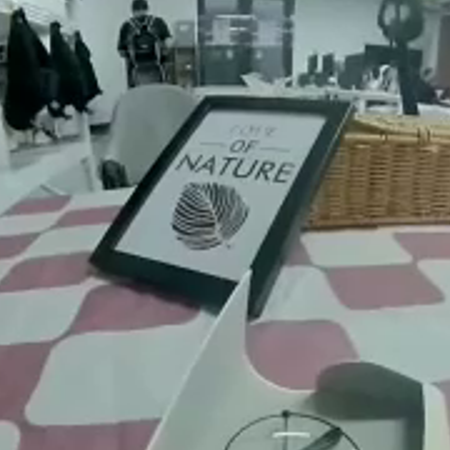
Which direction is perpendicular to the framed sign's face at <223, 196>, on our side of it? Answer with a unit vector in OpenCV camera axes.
x=-0.33, y=-0.62, z=-0.72

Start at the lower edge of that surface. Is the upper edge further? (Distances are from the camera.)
yes

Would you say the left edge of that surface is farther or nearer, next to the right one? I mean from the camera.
farther

